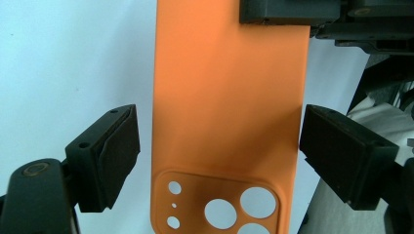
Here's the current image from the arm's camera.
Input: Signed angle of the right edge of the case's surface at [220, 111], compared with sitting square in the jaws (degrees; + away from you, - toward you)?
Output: -6
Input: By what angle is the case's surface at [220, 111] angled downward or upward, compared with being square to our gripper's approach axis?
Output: 14° upward.
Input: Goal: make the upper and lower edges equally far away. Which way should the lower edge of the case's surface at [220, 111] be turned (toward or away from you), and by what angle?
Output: Turn it 2° toward me.
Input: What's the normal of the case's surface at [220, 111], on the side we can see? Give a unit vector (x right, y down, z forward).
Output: x=-0.10, y=0.07, z=-0.99
